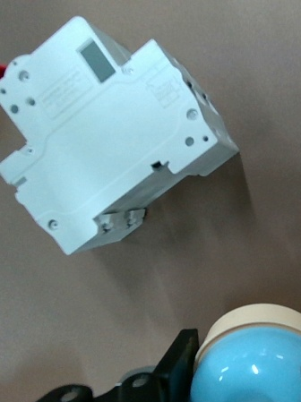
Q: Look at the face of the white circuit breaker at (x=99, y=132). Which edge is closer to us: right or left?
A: Right
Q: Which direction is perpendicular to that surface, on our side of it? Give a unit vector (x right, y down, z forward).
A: (-0.44, 0.04, -0.90)
